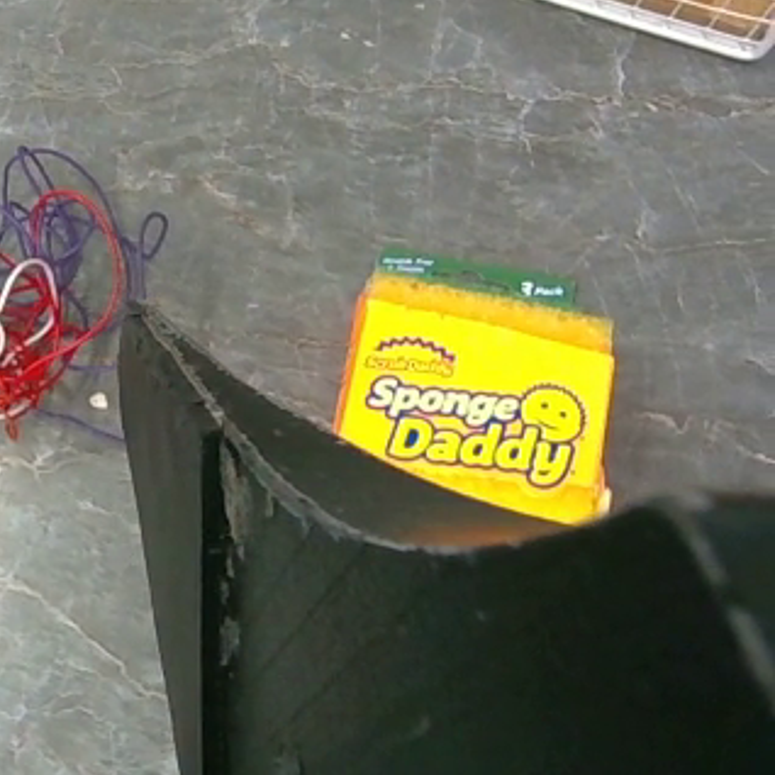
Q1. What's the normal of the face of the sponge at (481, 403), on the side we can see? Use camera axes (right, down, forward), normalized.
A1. x=0.13, y=-0.25, z=-0.96

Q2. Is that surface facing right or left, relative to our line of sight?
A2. right

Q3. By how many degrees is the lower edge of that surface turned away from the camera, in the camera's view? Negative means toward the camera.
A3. -14

